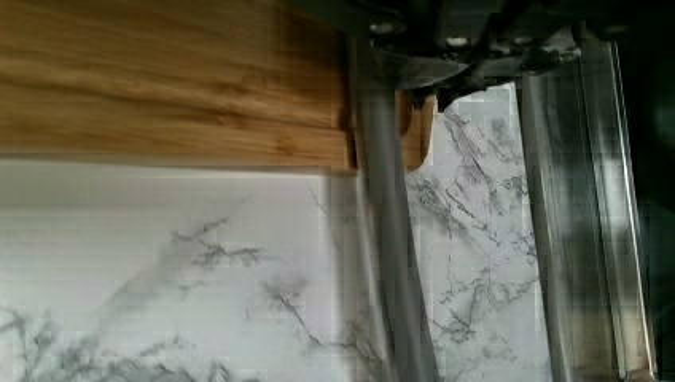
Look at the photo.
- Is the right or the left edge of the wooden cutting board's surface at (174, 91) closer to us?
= left
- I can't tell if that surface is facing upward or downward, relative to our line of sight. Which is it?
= up
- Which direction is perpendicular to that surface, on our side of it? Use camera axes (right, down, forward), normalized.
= (0.65, -0.09, -0.75)
